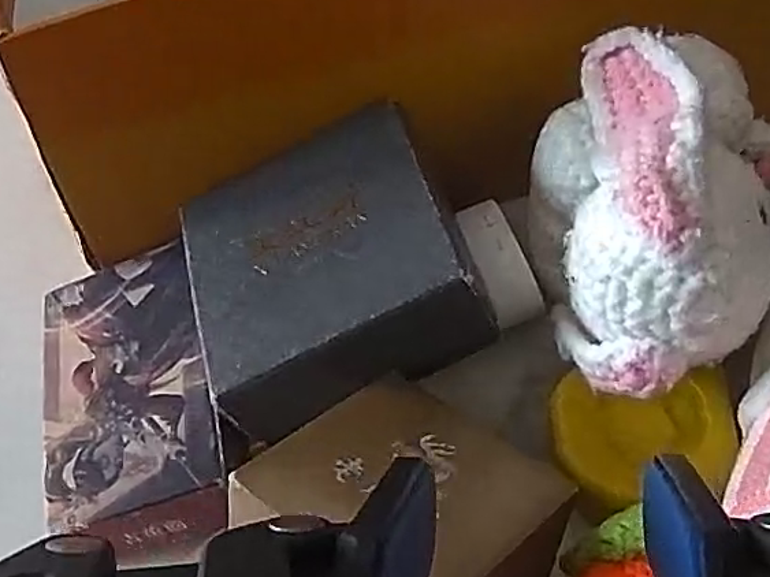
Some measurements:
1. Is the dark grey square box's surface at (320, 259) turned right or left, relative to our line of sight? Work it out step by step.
Normal (right, down, forward): x=-0.38, y=-0.54, z=-0.75
Result: left
